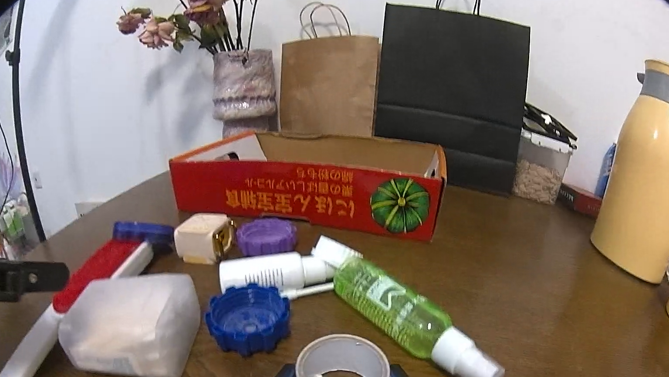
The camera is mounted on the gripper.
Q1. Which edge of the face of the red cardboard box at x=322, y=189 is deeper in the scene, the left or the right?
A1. left

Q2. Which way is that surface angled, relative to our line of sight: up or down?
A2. down

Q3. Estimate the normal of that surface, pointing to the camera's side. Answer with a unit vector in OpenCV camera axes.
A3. x=-0.28, y=0.33, z=-0.90

